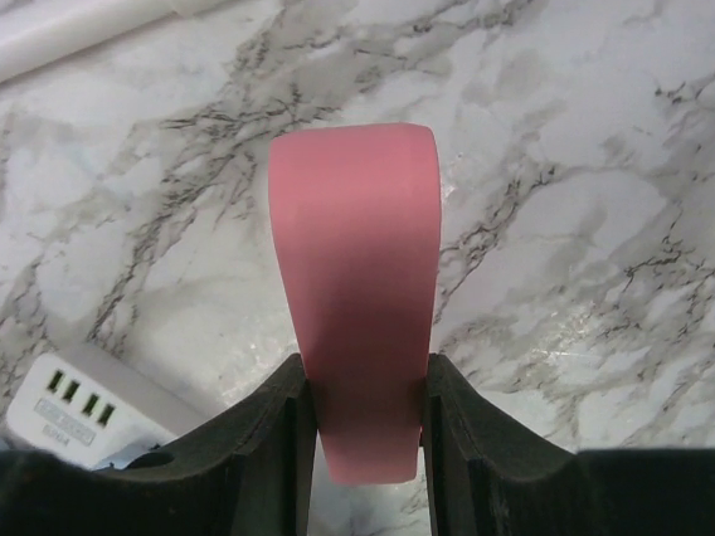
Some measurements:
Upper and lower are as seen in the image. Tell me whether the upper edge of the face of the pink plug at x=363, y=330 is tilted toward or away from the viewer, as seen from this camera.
toward
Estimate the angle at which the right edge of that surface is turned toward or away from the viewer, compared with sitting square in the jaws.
2 degrees away
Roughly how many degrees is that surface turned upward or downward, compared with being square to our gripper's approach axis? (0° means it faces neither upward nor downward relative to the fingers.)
1 degree down
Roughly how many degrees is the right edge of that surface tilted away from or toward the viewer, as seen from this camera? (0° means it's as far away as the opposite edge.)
0 degrees
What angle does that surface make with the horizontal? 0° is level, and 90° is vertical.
48 degrees
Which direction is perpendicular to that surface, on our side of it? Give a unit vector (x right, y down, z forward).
(-0.01, 0.74, -0.68)
